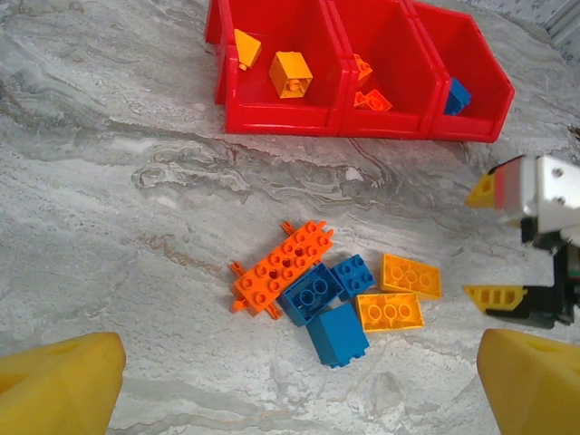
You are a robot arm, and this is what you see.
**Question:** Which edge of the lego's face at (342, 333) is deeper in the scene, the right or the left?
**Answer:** the right edge

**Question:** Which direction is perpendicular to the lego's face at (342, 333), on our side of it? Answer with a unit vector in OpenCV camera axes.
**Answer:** [0.31, -0.40, -0.87]

